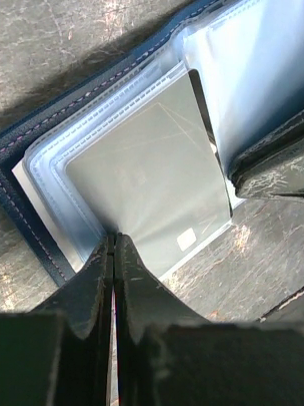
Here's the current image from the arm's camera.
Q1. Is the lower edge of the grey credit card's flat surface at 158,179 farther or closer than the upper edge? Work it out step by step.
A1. Normal (right, down, forward): (0.61, 0.44, -0.66)
Result: Farther

